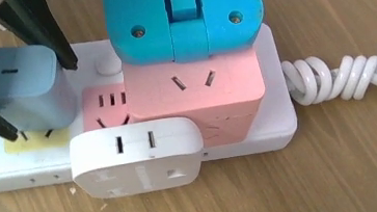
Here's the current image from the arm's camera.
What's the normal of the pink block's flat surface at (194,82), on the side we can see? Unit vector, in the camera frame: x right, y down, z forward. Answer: [0.04, -0.30, -0.95]
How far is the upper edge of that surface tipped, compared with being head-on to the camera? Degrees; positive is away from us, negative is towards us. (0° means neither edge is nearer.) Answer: 21
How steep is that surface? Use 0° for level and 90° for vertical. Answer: 7 degrees.
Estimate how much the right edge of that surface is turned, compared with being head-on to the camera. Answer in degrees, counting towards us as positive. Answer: -3
